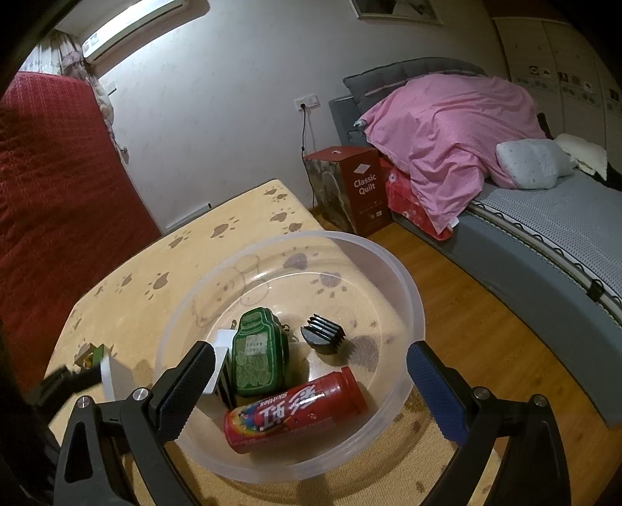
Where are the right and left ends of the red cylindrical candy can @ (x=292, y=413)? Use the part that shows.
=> (x=358, y=386) and (x=223, y=432)
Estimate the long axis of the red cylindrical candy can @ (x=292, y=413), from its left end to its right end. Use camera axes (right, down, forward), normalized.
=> [0.91, -0.40, 0.07]
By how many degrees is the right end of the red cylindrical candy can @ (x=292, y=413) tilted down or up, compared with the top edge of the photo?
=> 19 deg up
